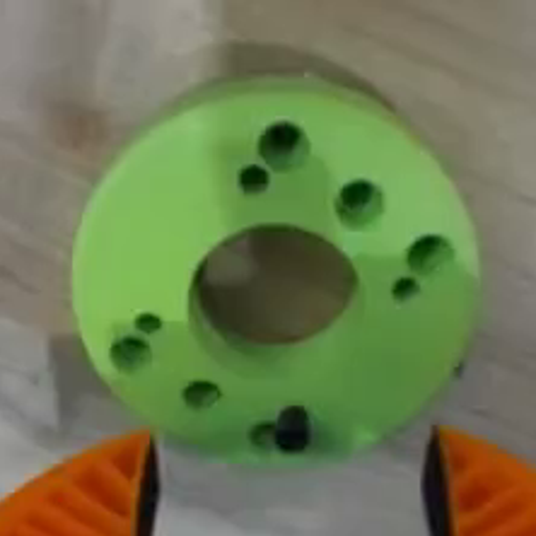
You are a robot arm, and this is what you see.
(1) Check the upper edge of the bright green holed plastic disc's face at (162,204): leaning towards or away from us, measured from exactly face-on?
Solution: towards
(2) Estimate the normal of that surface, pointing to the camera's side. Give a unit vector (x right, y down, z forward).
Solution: x=-0.01, y=0.39, z=-0.92
